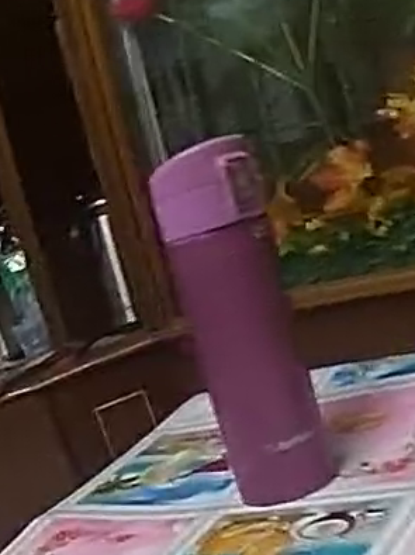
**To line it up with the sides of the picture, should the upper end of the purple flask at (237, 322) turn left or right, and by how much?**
turn it right by 15°

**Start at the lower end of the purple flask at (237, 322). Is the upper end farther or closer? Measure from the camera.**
closer

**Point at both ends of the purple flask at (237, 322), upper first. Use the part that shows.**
(193, 144) and (286, 501)

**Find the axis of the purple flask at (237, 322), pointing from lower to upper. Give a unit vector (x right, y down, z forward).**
[-0.27, -0.96, -0.12]

